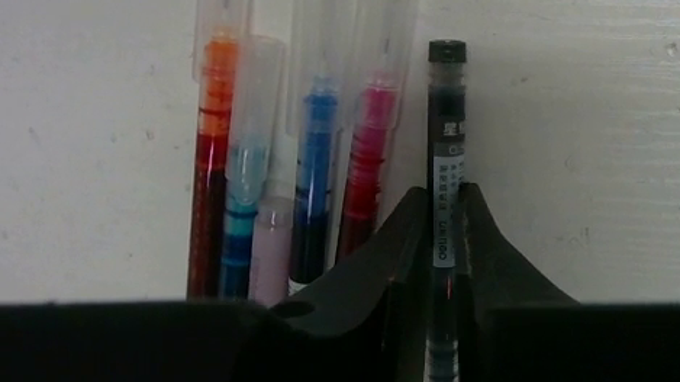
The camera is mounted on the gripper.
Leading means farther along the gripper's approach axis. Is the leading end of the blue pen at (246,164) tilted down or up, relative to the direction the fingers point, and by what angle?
52° up
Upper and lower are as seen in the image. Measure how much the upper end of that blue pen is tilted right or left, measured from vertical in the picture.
7° right
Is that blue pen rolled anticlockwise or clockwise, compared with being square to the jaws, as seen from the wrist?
Clockwise
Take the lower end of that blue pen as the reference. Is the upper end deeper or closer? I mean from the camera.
Closer
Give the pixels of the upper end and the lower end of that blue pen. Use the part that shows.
(262,36) and (230,298)
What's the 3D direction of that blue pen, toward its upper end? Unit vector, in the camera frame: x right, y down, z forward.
x=0.14, y=-0.93, z=-0.35
